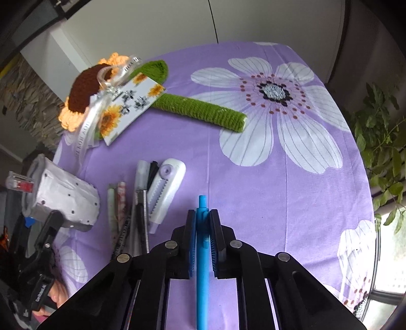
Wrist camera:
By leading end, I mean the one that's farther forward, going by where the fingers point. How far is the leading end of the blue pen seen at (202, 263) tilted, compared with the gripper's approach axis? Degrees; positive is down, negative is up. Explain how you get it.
Ends: upper (203, 195); lower (202, 329)
Axis, lower to upper (right, down, forward): (0.00, -0.96, 0.26)
Fingers: (-0.01, -0.20, 0.98)
Result: -63
